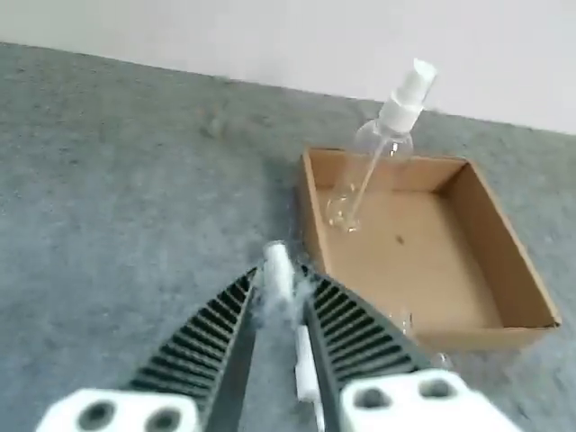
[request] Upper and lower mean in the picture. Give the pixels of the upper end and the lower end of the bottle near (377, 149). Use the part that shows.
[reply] (431, 64) and (330, 224)
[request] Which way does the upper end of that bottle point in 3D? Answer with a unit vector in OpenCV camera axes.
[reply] x=0.27, y=-0.57, z=-0.77
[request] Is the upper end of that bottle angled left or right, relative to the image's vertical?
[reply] Right.
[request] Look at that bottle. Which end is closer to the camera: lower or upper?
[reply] Upper.
